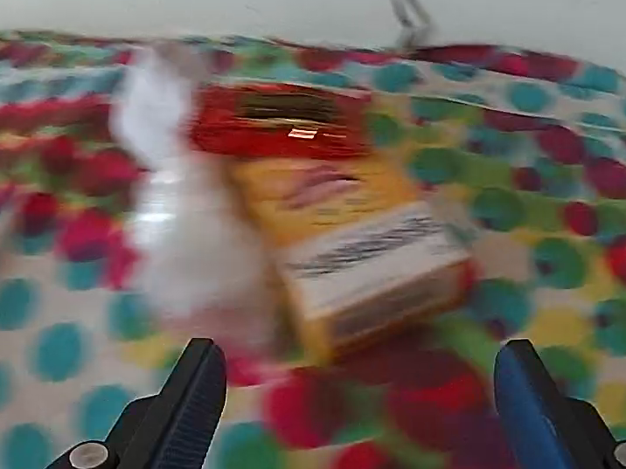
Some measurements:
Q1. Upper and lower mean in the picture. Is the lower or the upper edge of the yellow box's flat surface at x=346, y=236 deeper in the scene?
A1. The upper edge.

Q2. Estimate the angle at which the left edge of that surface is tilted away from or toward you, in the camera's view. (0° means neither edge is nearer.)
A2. 0 deg.

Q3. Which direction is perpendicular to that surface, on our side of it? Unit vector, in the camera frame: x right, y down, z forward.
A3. (-0.05, -0.63, -0.77)

